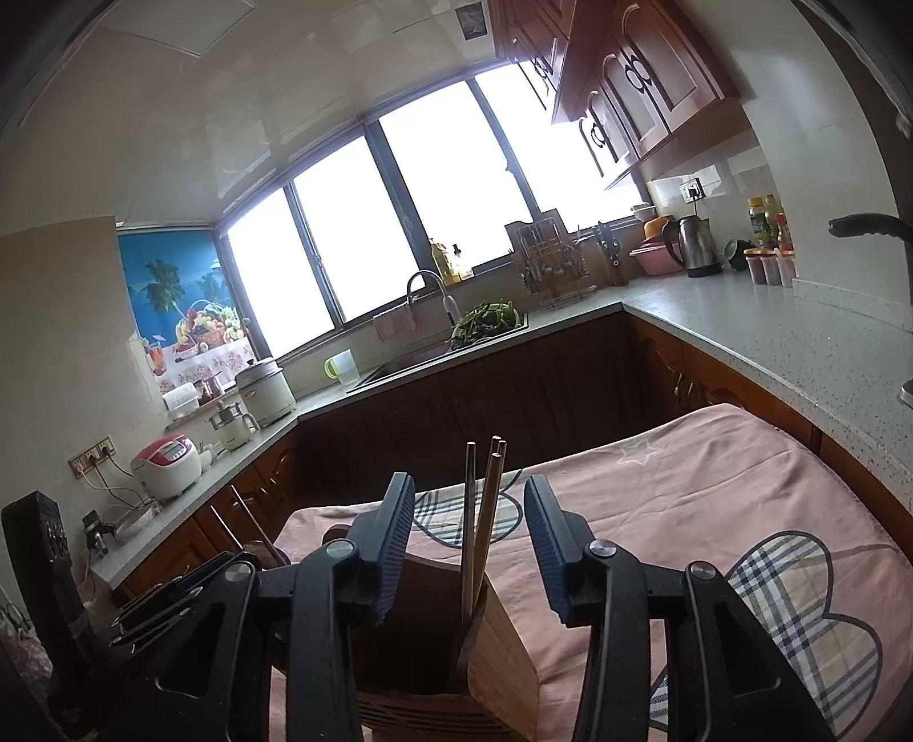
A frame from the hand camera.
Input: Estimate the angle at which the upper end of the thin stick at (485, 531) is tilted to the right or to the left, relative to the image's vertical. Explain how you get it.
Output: Ends: upper (495, 452); lower (472, 609)
Result: 8 deg right
